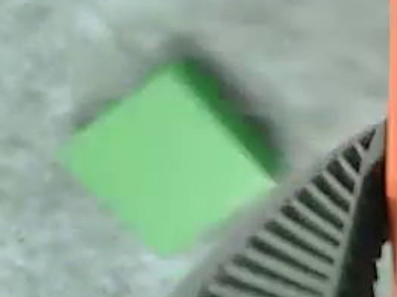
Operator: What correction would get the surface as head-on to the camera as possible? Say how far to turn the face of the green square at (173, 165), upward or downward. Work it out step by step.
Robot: Normal (right, down, forward): (-0.34, 0.50, -0.80)
Result: turn it 34° up
